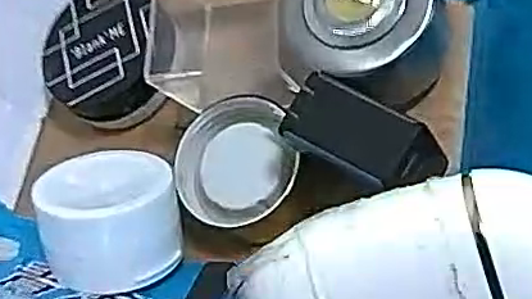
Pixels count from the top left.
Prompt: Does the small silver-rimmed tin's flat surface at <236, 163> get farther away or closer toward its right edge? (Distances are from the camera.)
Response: Closer

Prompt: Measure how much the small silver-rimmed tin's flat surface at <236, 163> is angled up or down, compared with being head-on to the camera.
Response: 14 degrees up

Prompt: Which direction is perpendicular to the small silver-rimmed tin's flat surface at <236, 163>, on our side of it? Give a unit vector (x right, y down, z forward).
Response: (-0.35, -0.24, -0.90)

